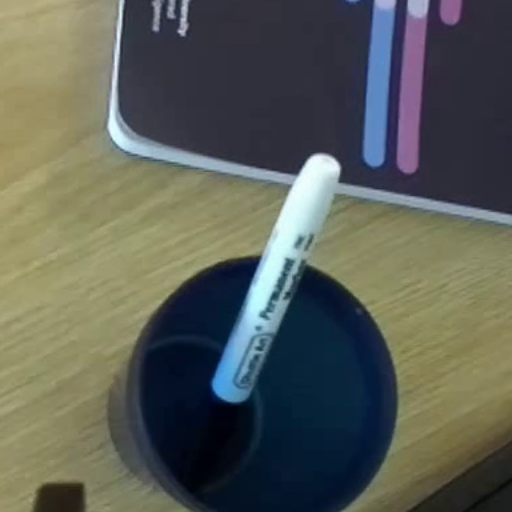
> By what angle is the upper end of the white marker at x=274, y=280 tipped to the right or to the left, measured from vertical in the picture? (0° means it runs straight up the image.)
right by 23°
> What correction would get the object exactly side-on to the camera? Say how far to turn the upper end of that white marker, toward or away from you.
turn it away from me by 37°
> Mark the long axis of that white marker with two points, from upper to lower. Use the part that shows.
x=328, y=154 and x=223, y=401
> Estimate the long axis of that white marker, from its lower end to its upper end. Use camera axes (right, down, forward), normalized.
x=0.30, y=-0.76, z=-0.58
